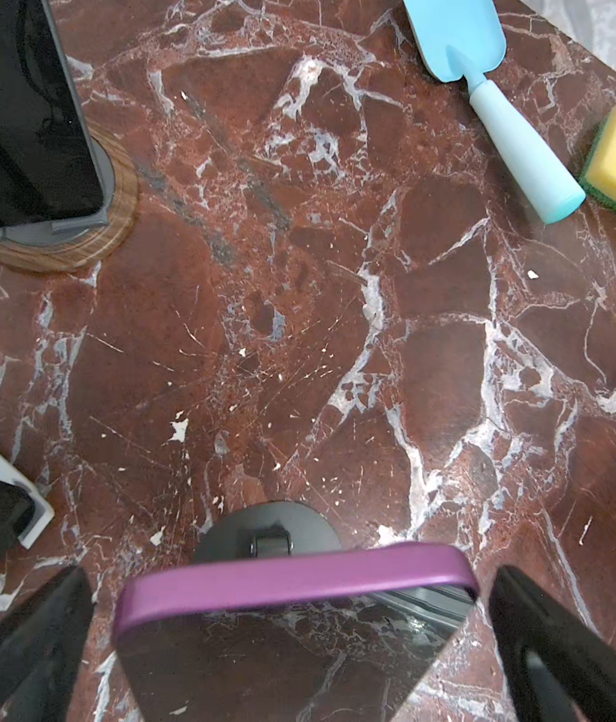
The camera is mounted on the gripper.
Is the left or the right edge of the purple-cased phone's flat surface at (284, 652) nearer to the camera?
Left.
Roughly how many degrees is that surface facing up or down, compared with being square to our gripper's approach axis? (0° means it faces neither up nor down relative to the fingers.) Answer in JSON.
{"direction": "down", "degrees": 9}
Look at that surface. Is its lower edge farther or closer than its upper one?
Farther.
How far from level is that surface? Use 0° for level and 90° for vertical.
48°.
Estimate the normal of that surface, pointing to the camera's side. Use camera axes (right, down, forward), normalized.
[0.18, 0.58, -0.80]
